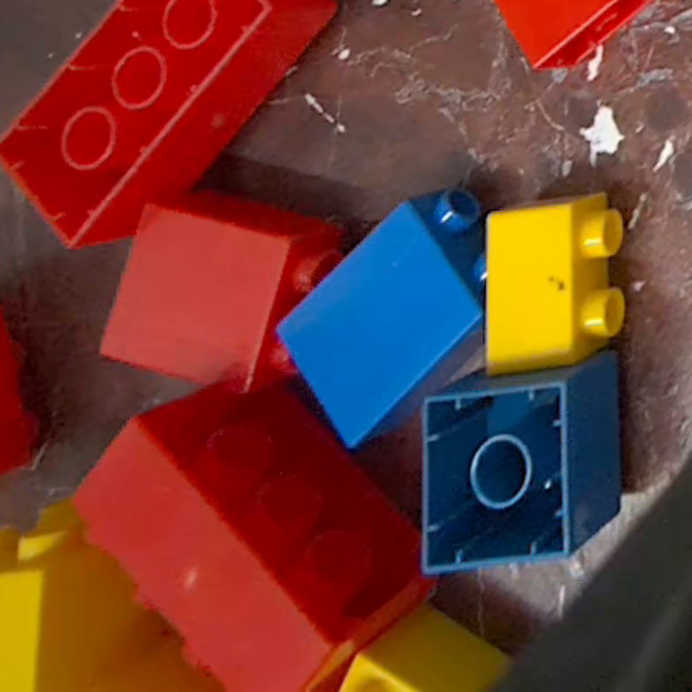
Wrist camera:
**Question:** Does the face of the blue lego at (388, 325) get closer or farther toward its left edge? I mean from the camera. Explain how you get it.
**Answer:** Normal (right, down, forward): [-0.64, 0.19, -0.74]
Result: farther

